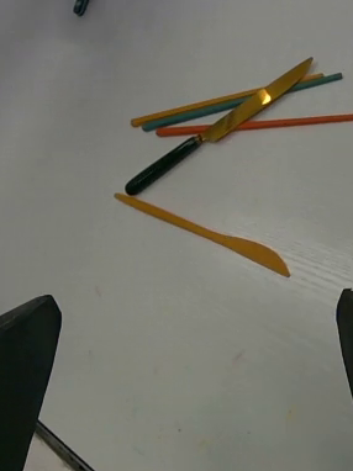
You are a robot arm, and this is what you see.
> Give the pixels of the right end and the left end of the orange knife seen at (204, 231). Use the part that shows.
(292, 267) and (115, 195)
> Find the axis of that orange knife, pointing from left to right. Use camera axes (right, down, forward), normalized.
(0.75, 0.32, -0.58)
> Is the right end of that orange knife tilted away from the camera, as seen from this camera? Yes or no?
no
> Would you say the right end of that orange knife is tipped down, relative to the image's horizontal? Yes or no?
yes
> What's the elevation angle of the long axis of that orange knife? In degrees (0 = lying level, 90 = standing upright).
1 degree
